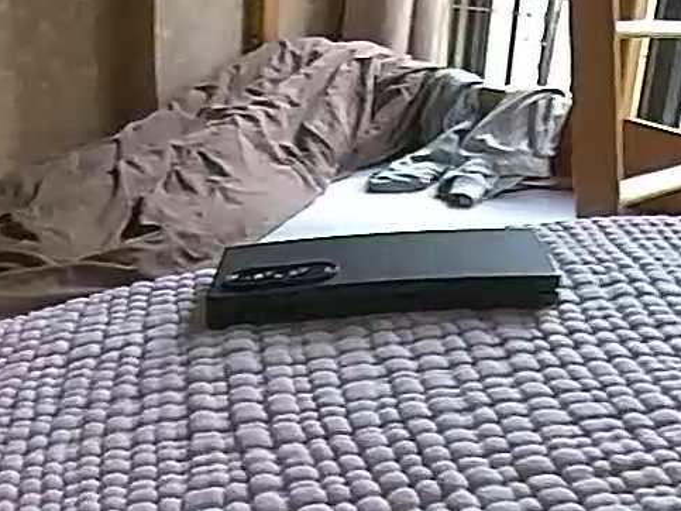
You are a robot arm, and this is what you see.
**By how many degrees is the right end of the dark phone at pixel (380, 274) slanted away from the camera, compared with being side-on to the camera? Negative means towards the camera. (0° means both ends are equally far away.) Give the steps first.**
Ends: right (561, 267); left (200, 293)
Axis, left to right (right, down, forward): [1.00, -0.05, 0.02]
Result: 4

